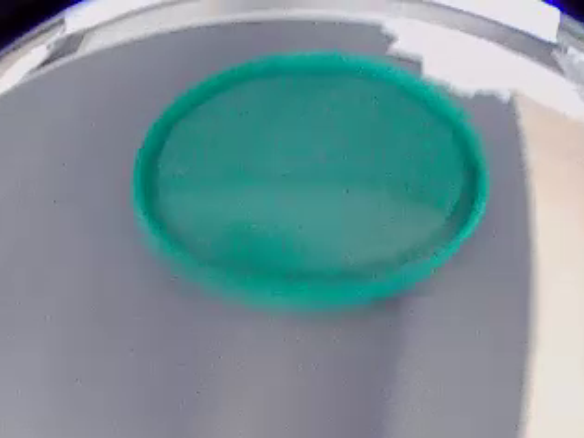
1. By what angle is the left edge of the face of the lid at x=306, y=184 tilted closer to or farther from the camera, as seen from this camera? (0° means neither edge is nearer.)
2° farther.
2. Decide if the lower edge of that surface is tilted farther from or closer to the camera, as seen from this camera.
Closer.
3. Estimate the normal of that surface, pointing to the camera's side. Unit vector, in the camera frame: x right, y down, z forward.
(-0.05, -0.44, -0.90)
